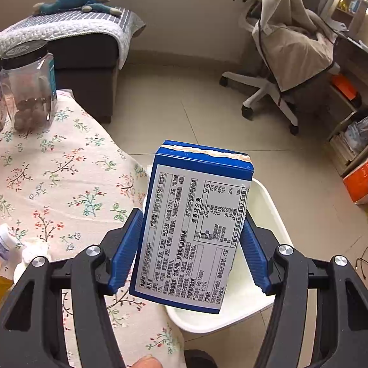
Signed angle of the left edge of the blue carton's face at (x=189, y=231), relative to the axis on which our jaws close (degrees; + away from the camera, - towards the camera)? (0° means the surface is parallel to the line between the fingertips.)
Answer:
5
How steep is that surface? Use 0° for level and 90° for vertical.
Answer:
37 degrees
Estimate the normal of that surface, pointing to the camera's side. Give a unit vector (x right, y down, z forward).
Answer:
(-0.11, -0.02, -0.99)
